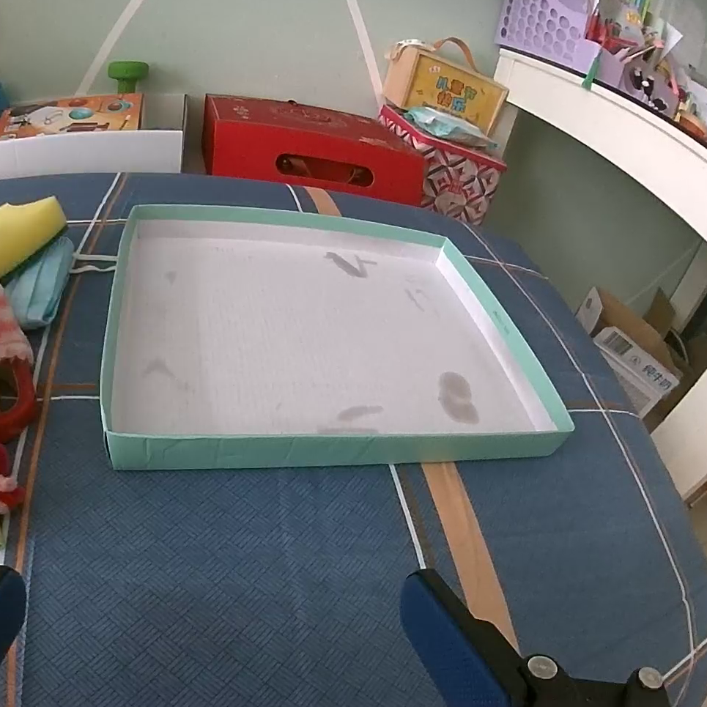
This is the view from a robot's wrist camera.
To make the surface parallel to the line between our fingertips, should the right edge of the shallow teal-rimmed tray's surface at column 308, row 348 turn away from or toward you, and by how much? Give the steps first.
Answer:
Normal (right, down, forward): (0.30, -0.72, -0.63)
Line between the fingertips: (0.95, 0.03, 0.32)
Result: Turn it 4 degrees toward me
